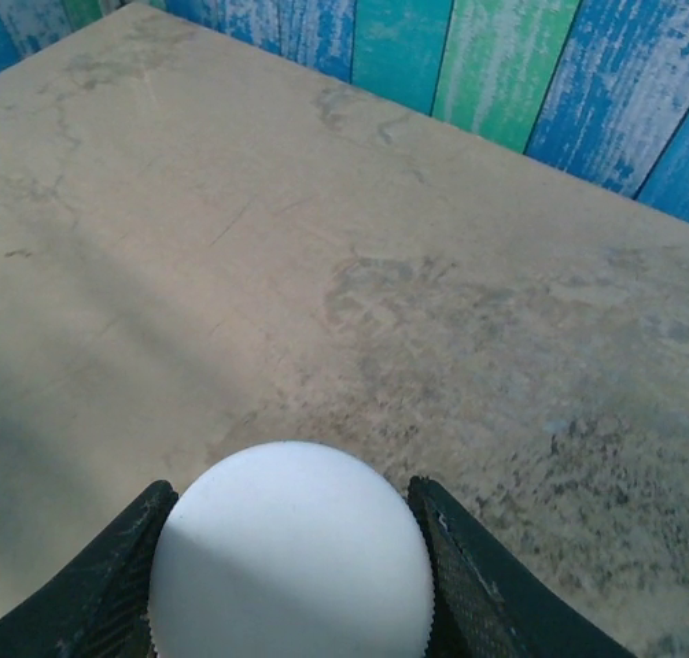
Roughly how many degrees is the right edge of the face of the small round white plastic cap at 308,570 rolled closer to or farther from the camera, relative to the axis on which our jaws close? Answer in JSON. {"direction": "farther", "degrees": 2}
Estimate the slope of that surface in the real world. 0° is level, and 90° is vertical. 10 degrees.
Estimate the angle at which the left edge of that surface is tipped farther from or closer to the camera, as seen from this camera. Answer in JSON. {"direction": "closer", "degrees": 2}
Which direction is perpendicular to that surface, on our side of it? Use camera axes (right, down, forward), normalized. [0.10, -0.43, -0.90]
